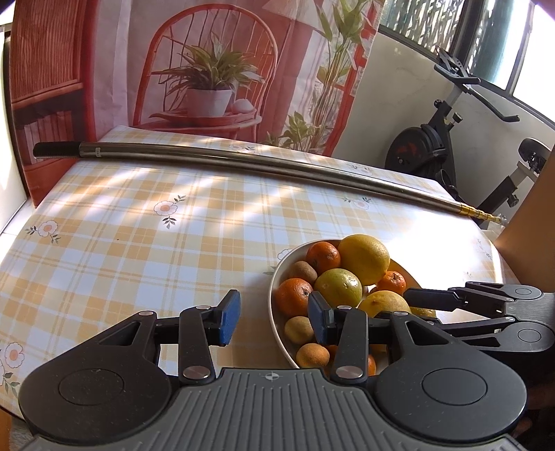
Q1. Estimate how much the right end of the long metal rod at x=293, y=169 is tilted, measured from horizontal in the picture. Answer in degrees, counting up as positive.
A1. -10

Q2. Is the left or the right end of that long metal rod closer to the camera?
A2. Left.

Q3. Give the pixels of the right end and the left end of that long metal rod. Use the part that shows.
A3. x=500, y=222 and x=78, y=148

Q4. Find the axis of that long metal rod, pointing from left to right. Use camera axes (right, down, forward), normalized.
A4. (0.97, 0.11, 0.23)

